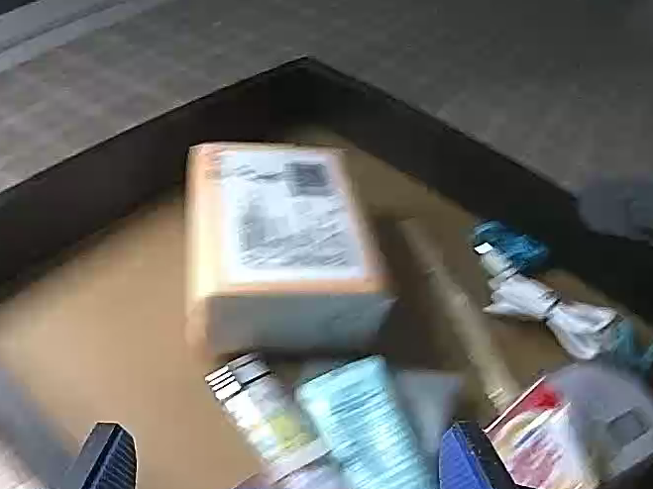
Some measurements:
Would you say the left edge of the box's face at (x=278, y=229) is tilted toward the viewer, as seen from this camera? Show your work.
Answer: Normal (right, down, forward): (0.19, -0.71, -0.67)
Result: Yes
